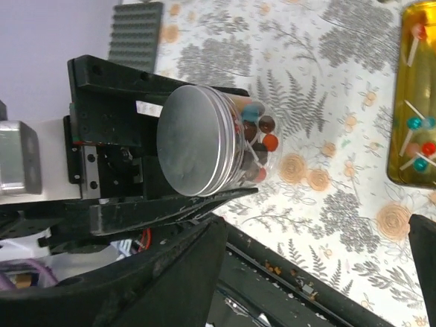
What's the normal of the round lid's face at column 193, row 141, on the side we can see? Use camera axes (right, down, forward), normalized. [-0.80, 0.03, -0.60]
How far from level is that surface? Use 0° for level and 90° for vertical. 7°.
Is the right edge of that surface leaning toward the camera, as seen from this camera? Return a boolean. True
